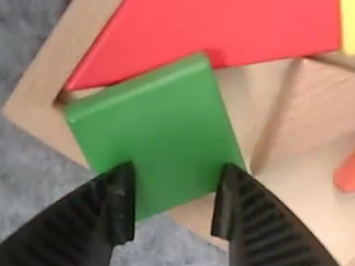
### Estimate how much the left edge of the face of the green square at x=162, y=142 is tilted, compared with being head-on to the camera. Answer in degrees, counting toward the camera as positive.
2

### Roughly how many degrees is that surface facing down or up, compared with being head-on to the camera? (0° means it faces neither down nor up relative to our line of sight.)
26° down

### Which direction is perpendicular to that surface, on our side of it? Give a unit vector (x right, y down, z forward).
[0.05, 0.43, -0.90]

